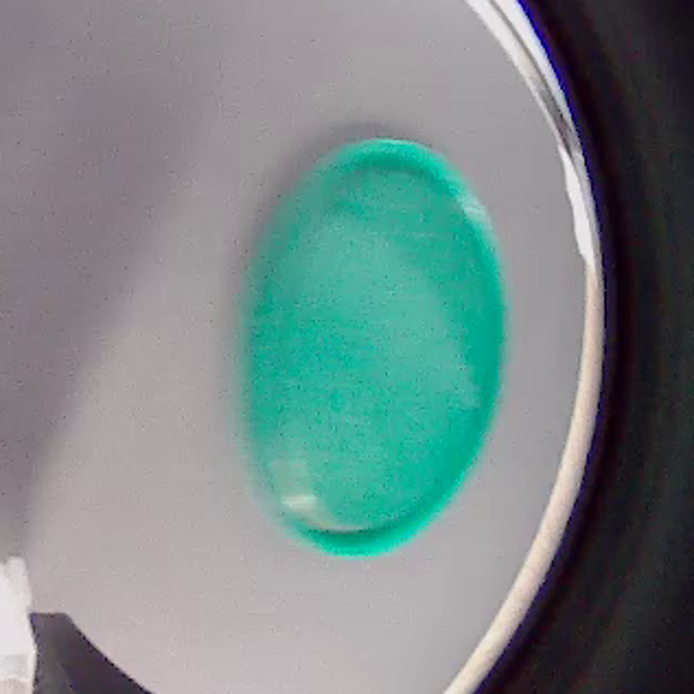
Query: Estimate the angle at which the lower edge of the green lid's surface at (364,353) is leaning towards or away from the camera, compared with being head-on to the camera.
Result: 4 degrees away
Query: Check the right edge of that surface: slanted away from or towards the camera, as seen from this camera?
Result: away
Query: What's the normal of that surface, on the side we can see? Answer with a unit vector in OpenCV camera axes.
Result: [0.52, 0.05, -0.85]
